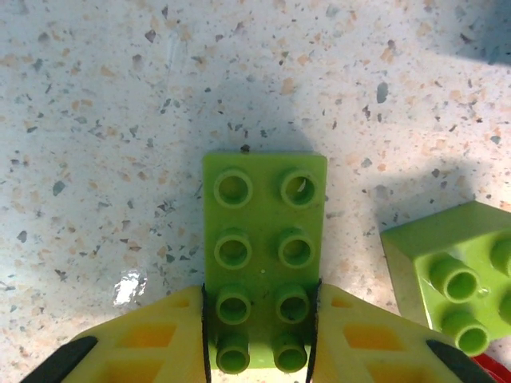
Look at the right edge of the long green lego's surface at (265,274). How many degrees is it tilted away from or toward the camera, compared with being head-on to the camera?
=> Away by 5°
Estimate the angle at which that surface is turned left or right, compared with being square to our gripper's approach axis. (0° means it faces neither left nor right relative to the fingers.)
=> Right by 4°
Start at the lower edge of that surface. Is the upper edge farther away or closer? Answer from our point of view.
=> Closer
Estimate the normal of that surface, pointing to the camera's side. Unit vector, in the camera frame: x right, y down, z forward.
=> [0.05, 0.22, -0.97]
